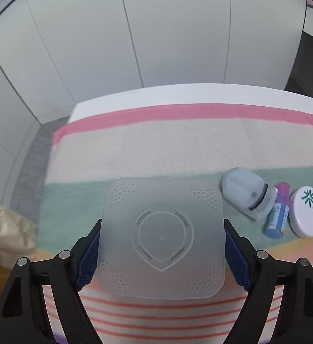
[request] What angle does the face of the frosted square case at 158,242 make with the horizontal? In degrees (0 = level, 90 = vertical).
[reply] 7°
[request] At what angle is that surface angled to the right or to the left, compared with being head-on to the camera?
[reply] Left by 2°
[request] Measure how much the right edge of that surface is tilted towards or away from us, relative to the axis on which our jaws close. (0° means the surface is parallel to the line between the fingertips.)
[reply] Towards by 1°
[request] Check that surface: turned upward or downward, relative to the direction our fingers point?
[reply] Up
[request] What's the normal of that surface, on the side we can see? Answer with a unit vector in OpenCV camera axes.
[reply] x=-0.04, y=-0.42, z=-0.91
